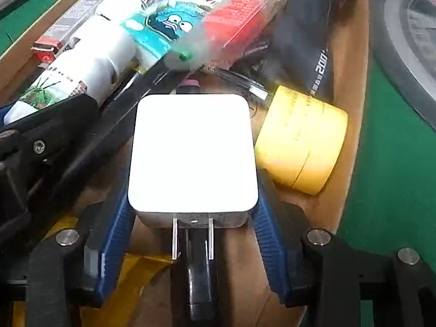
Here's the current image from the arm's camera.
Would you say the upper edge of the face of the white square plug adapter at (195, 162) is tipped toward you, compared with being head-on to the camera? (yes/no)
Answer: No.
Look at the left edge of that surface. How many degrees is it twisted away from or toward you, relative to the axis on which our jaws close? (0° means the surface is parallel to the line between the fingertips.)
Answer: Away by 2 degrees.
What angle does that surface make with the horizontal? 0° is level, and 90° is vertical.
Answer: 7 degrees.
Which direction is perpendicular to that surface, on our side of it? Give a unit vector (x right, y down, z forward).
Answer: x=0.04, y=-0.44, z=-0.90
